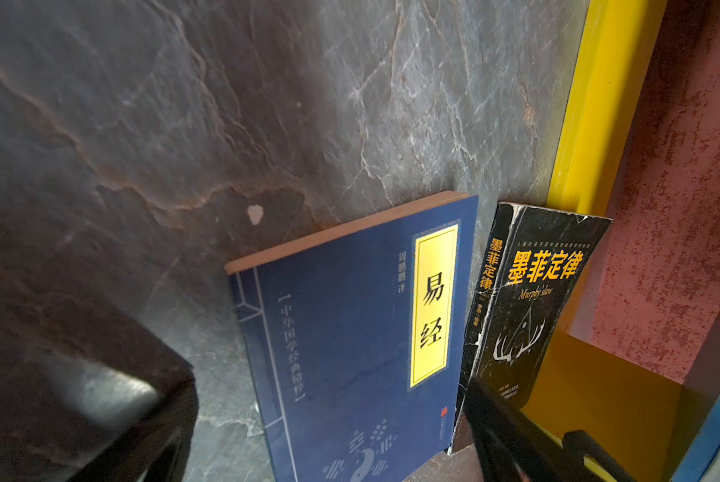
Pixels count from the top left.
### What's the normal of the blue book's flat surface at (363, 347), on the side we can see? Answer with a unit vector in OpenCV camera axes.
x=0.61, y=0.28, z=-0.74

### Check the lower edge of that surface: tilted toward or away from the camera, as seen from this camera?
away

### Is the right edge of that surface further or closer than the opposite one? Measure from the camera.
further

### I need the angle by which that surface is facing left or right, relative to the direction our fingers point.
right by 31°

